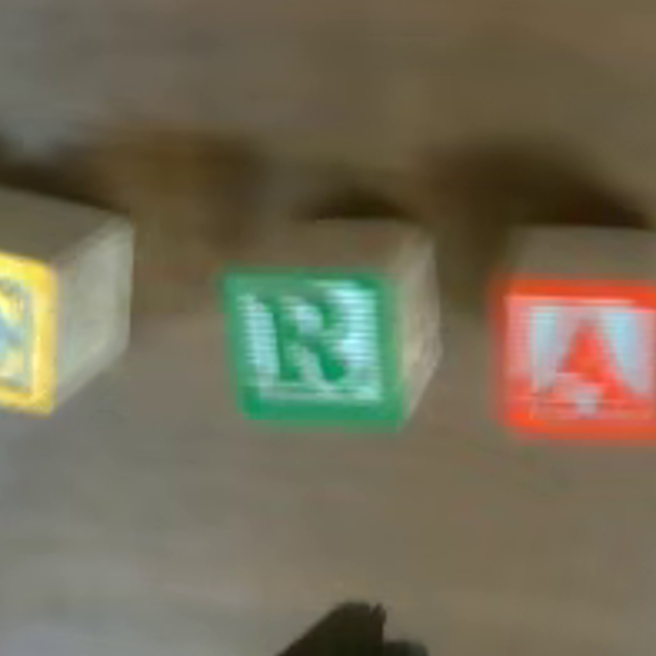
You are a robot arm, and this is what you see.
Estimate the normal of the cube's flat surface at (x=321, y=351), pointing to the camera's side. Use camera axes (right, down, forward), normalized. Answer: (-0.26, 0.39, -0.88)
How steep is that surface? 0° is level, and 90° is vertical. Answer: 1°.
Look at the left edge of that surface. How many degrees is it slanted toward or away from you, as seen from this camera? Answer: 17° away from me.
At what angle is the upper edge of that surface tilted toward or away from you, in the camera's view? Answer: 25° toward me.
